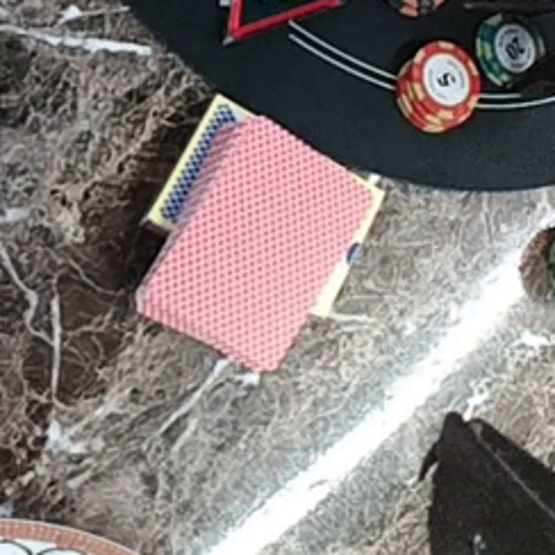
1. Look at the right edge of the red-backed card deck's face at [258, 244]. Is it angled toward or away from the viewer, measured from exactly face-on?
Away
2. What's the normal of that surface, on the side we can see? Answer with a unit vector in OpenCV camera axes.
x=0.27, y=-0.02, z=-0.96
